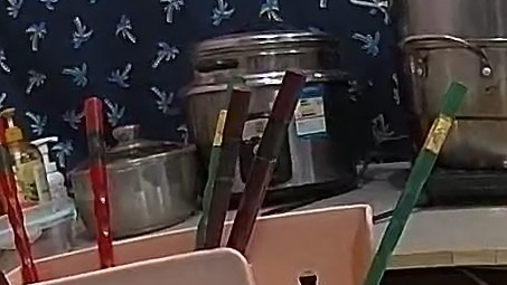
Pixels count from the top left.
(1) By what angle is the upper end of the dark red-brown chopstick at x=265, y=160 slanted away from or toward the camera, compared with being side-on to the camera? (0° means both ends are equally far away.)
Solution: Toward by 10°
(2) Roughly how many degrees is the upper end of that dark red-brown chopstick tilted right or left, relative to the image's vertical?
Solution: Right by 18°
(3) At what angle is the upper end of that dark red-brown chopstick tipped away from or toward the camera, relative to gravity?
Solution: Toward by 5°
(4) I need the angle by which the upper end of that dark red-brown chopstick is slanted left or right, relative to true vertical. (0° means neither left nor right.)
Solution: Right by 26°
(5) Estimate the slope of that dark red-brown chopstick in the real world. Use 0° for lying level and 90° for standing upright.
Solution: 64°
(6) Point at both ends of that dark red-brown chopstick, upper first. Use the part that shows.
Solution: x=296, y=70 and x=236, y=251
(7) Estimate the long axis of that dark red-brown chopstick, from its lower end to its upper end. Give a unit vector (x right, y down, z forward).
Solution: [0.28, -0.95, -0.14]
